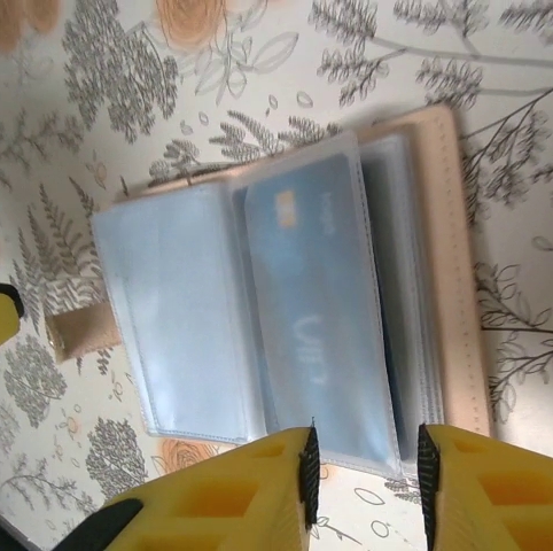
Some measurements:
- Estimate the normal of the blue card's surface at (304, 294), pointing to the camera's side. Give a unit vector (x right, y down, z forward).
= [-0.66, 0.15, -0.73]
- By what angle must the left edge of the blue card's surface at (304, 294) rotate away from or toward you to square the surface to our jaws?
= turn it 31° toward me
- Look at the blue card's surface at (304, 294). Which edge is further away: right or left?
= left
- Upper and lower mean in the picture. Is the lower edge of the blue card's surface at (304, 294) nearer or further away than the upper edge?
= further away
